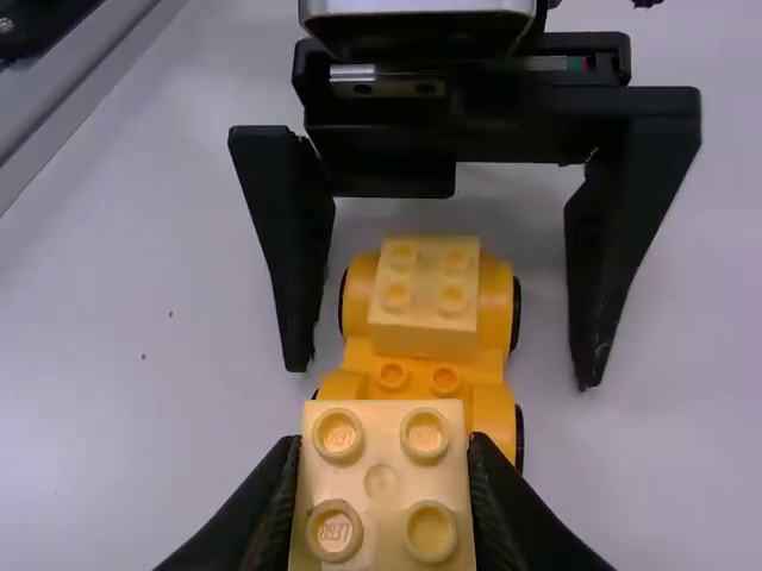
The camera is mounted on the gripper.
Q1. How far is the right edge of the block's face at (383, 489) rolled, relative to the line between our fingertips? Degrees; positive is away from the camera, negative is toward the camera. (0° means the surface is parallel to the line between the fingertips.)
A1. -2

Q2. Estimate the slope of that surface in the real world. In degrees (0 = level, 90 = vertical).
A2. 8 degrees

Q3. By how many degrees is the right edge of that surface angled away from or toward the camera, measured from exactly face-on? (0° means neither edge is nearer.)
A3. 2 degrees toward the camera

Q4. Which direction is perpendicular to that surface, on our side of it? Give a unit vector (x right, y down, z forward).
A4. (-0.05, -0.50, -0.87)

